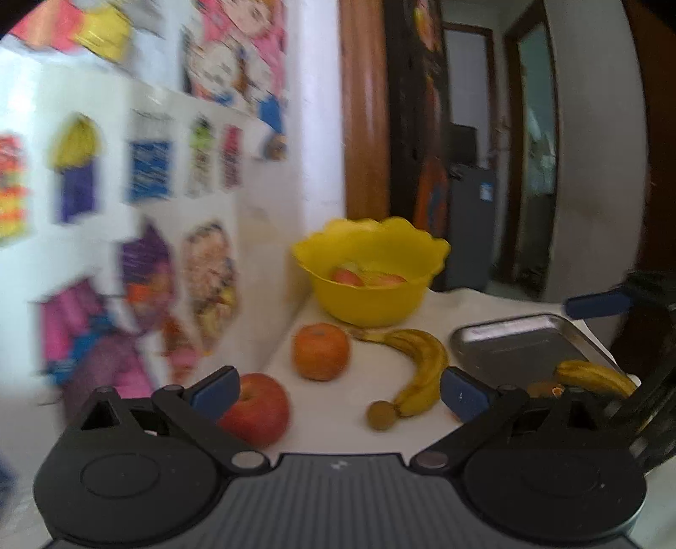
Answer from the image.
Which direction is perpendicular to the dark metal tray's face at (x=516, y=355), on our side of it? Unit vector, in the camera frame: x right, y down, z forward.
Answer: x=-0.08, y=-0.92, z=-0.38
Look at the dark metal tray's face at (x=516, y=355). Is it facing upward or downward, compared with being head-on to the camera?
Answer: Up.
